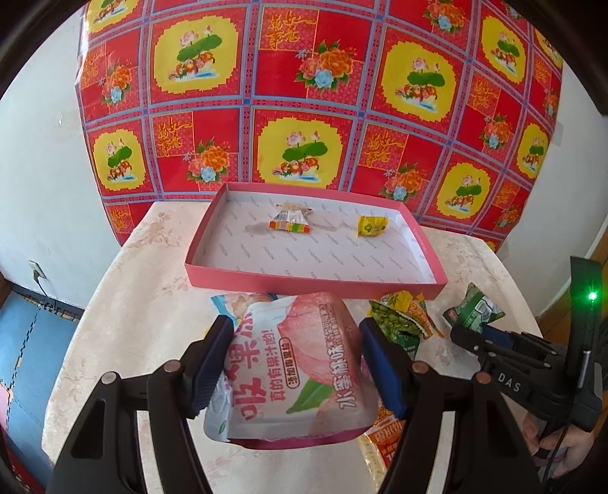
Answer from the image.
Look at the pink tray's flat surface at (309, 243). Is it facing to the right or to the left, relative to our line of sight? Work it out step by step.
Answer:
Normal (right, down, forward): x=0.14, y=-0.73, z=-0.67
Result: to the right
